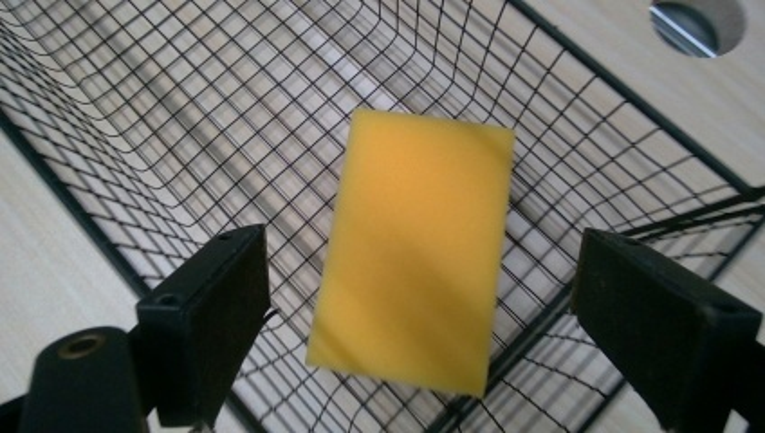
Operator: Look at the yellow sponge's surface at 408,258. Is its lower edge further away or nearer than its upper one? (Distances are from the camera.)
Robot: Nearer.
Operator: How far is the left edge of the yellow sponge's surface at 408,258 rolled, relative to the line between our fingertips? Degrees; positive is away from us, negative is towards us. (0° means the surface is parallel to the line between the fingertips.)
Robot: 3
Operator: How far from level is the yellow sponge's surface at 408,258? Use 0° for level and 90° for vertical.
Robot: 3 degrees.
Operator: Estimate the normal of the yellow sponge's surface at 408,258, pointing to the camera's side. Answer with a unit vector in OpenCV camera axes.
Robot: (-0.05, -0.25, -0.97)
